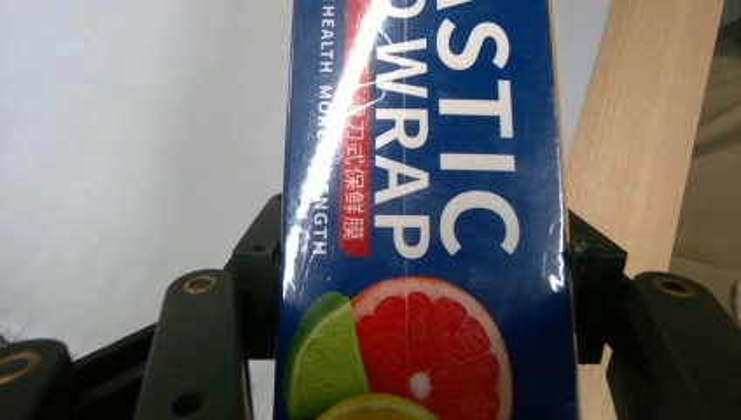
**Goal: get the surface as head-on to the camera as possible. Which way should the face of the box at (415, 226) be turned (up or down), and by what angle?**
turn it 9 deg down

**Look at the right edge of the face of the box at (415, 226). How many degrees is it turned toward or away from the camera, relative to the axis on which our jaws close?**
1 deg toward the camera

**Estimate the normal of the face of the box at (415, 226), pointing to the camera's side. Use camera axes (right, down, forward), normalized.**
(-0.01, -0.20, -0.98)

